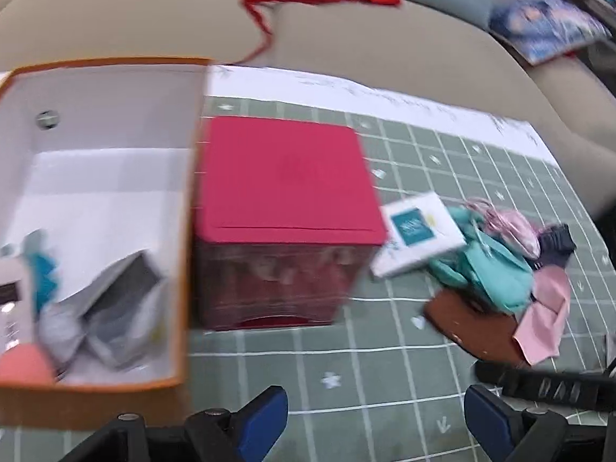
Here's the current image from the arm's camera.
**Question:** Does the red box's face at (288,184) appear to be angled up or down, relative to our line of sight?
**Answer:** up

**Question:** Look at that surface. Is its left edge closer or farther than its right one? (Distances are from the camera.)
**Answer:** closer

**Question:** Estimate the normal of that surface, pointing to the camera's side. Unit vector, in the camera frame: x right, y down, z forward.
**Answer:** (0.24, -0.60, -0.76)

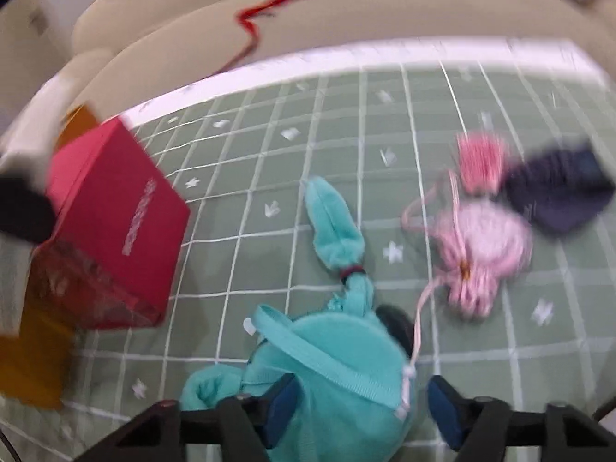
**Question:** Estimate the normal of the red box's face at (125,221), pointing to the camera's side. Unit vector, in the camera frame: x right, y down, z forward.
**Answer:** (0.96, -0.11, -0.24)

